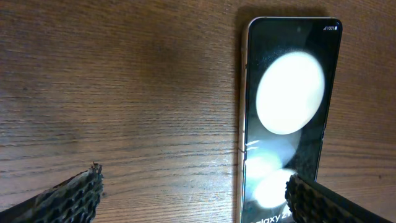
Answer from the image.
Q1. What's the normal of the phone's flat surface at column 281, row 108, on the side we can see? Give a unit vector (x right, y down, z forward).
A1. [0.29, 0.28, -0.92]

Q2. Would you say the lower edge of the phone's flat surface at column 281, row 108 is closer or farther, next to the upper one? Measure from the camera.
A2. Farther.

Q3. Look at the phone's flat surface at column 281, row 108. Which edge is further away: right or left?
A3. Right.

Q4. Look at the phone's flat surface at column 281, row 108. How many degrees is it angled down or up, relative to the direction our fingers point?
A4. Up by 9 degrees.

